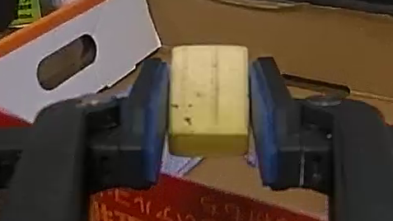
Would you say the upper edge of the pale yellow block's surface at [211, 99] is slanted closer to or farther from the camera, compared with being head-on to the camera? Farther
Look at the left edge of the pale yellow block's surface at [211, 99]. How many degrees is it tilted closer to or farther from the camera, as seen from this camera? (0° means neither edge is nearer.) Farther by 2°
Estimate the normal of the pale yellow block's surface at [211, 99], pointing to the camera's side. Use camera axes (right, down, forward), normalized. x=-0.04, y=-0.46, z=-0.89
